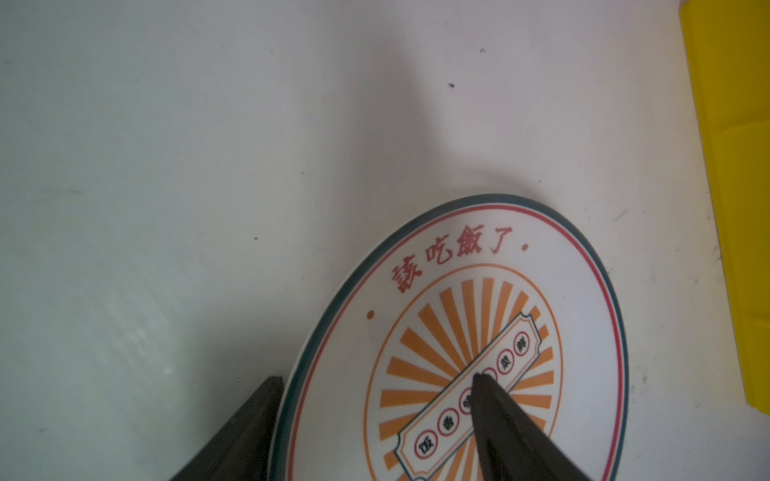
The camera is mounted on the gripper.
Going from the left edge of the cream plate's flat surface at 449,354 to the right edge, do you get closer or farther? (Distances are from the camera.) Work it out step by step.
Normal (right, down, forward): x=0.41, y=0.04, z=-0.91
Result: farther
